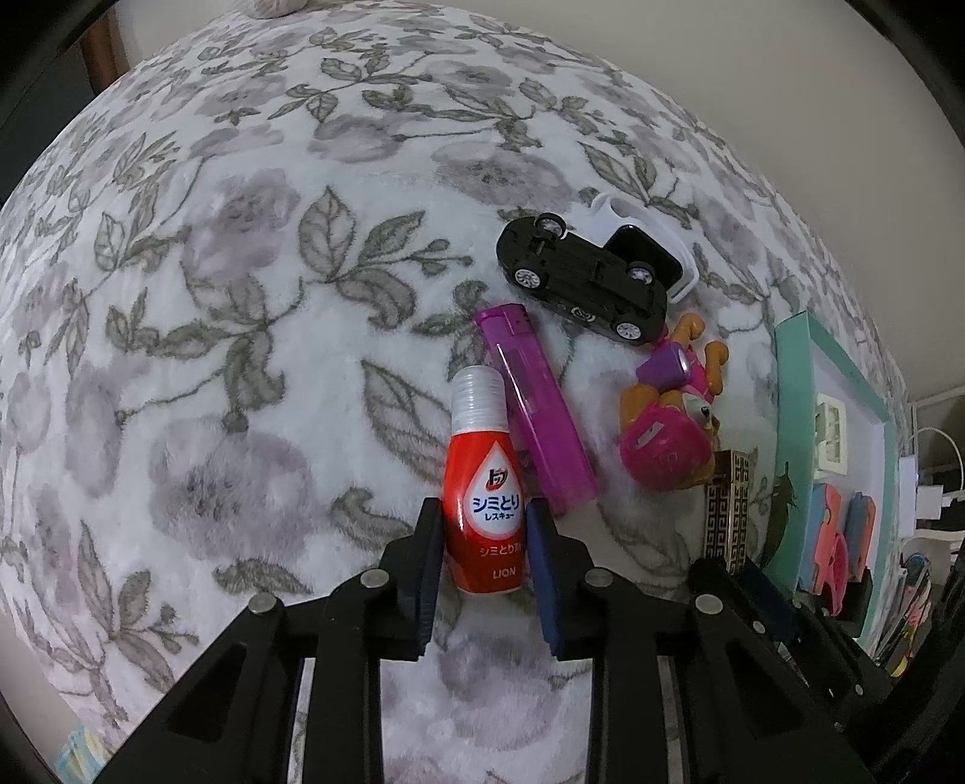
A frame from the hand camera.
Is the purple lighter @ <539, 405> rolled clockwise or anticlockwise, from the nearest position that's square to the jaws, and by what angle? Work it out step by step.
Ends: upper <497, 303>; lower <578, 507>
Axis, lower to upper (right, down, forward): x=-0.36, y=-0.92, z=0.16
Fingers: x=-0.01, y=-0.21, z=0.98
Result: 23° anticlockwise
